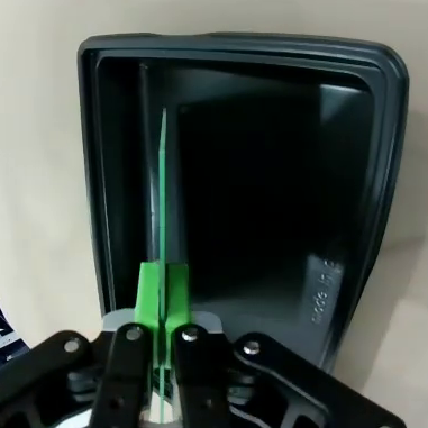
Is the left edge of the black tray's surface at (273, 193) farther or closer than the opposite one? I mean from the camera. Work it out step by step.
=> Normal (right, down, forward): [-0.63, 0.33, -0.71]
Result: Farther
